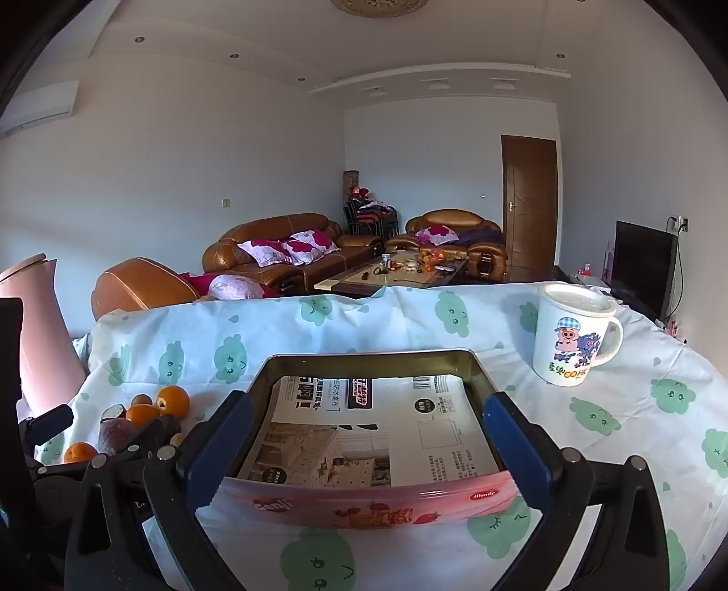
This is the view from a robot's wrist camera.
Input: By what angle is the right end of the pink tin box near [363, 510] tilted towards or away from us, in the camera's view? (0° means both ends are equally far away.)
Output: 5° towards
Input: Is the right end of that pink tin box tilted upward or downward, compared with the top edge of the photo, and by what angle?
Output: 1° up
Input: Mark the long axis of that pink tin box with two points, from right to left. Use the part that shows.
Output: [516, 488] and [209, 492]
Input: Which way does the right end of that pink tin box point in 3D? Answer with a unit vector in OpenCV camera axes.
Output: (1.00, -0.05, -0.03)
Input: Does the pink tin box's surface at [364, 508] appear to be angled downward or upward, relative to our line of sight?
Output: Down
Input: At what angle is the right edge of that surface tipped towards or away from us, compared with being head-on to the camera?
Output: 2° towards
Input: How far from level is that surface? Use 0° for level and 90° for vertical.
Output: 87°
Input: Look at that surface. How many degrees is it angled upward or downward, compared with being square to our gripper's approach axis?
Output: 4° down
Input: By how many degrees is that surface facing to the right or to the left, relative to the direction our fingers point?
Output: 0°
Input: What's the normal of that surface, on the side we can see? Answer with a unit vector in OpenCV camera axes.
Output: (-0.02, 0.26, -0.97)
